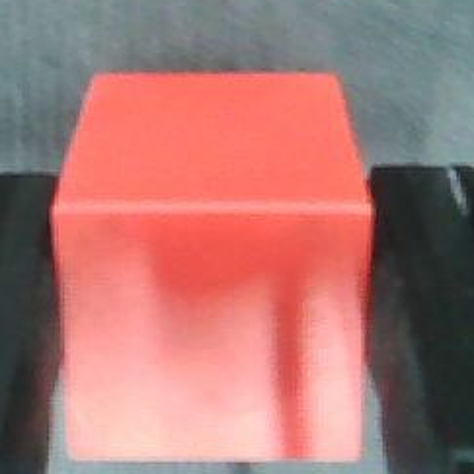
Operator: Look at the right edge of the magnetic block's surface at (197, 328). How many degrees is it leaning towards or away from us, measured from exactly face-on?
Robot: 0°.
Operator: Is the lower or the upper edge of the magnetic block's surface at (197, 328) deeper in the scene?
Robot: Lower.
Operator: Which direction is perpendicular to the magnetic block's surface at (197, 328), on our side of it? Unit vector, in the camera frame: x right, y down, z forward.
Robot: [0.04, 0.55, -0.83]
